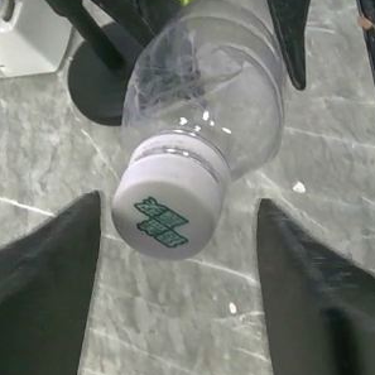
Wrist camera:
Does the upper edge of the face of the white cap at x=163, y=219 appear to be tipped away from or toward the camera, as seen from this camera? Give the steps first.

Normal (right, down, forward): x=-0.21, y=0.54, z=-0.82
Result: toward the camera

